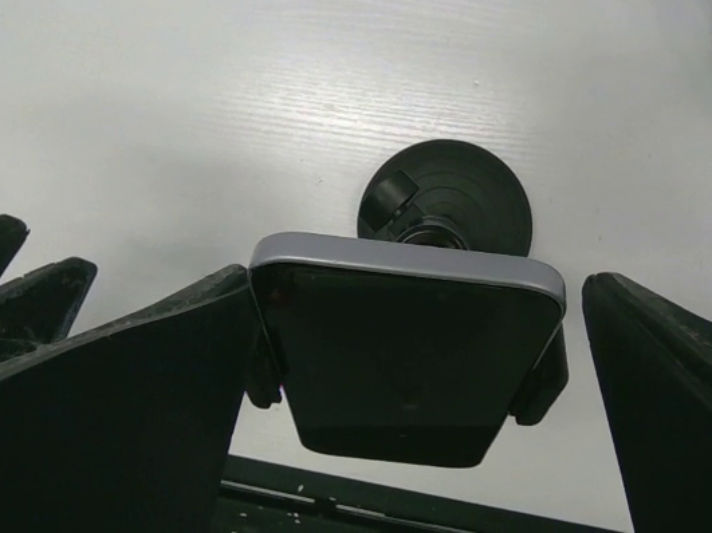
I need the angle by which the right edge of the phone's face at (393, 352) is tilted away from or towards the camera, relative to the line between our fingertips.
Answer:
Towards by 3°
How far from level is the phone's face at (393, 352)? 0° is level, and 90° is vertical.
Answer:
43°
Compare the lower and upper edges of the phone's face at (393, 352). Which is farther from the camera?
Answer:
Lower
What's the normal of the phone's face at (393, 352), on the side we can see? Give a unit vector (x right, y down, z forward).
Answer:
(-0.14, 0.77, -0.63)
